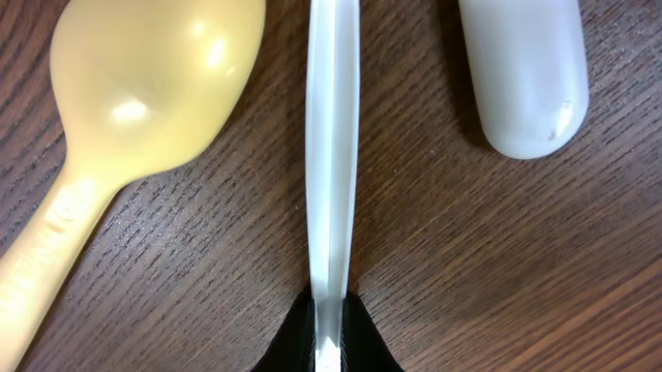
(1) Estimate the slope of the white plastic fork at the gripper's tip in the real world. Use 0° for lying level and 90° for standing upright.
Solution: 1 deg.
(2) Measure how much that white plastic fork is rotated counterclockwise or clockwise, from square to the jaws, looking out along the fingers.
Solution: 0 deg.
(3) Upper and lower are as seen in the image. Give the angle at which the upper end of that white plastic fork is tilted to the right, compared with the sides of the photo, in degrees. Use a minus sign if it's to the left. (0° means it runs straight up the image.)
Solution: 1
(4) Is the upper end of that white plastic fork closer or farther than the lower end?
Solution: Closer.
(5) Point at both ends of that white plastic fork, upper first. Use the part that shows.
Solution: (x=333, y=0) and (x=327, y=371)
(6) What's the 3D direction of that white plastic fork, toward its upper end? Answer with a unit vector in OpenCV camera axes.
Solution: [0.02, -0.94, -0.34]
